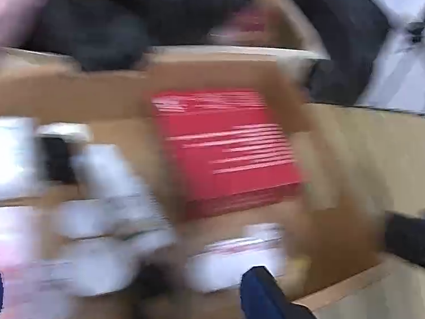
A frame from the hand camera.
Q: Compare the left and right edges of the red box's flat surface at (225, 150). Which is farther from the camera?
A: the right edge
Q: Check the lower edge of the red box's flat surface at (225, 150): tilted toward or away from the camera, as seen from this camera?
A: toward the camera
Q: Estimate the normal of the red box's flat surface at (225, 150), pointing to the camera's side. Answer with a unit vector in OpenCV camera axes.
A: [0.29, -0.55, -0.78]
